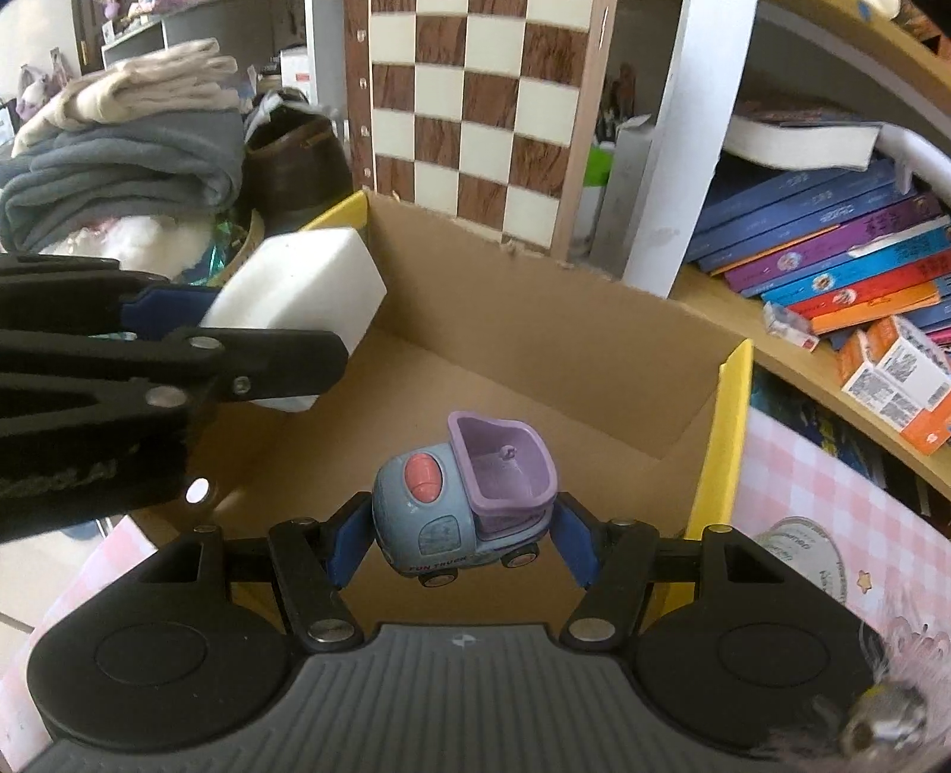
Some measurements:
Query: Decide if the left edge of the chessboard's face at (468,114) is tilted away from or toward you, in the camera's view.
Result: Away.
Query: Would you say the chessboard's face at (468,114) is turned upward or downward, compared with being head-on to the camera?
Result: Down.
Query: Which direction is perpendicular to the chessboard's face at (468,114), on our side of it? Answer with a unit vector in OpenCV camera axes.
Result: (-0.49, 0.64, -0.59)
